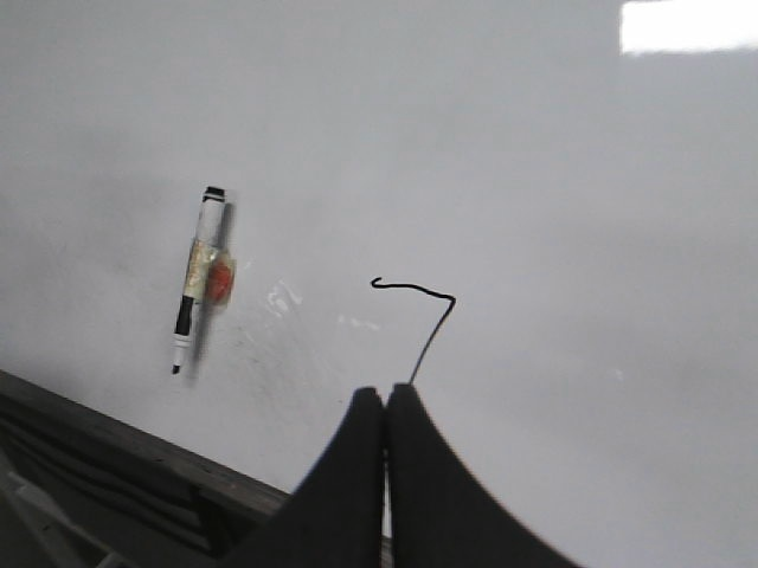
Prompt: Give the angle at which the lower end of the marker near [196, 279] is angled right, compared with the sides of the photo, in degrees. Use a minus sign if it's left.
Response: -14

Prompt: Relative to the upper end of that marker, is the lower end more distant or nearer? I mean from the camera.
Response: more distant

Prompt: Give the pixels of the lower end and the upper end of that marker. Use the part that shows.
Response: [173, 373] and [218, 188]

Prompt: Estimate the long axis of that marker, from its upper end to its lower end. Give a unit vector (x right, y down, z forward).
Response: x=-0.26, y=0.96, z=0.12

